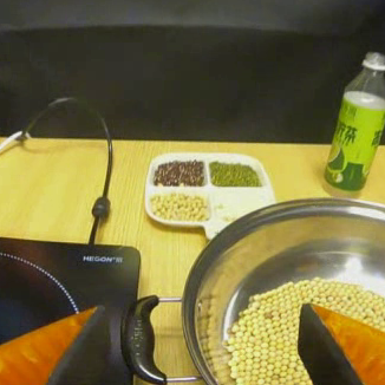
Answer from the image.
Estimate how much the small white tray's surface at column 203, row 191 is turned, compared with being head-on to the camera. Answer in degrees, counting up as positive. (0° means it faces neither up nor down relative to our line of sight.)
54
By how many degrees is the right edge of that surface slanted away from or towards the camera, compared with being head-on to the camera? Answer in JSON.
{"direction": "away", "degrees": 4}
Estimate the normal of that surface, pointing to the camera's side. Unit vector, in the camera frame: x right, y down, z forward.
(0.03, -0.80, -0.59)
